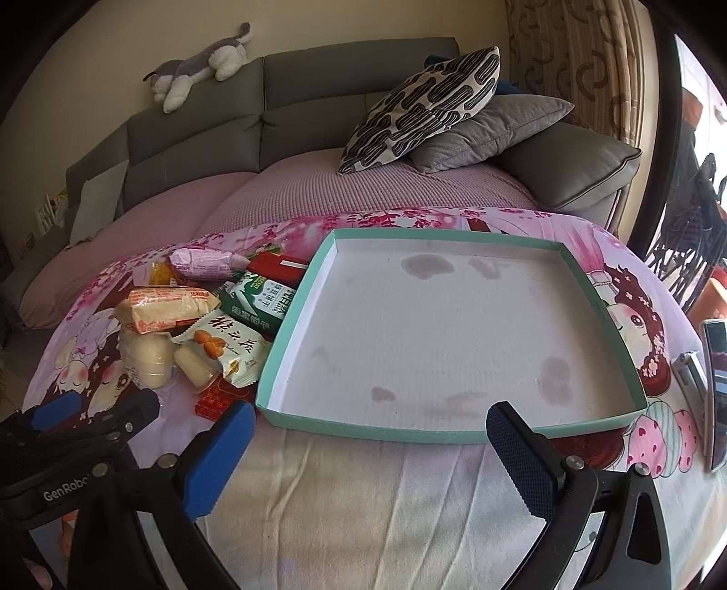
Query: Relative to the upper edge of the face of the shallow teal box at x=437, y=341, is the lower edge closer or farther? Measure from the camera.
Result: closer
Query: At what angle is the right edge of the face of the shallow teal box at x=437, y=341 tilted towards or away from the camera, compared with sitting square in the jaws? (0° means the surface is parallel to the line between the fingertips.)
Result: towards the camera by 5°
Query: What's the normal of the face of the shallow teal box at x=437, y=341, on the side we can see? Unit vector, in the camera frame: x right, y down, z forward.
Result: (-0.10, -0.75, -0.65)
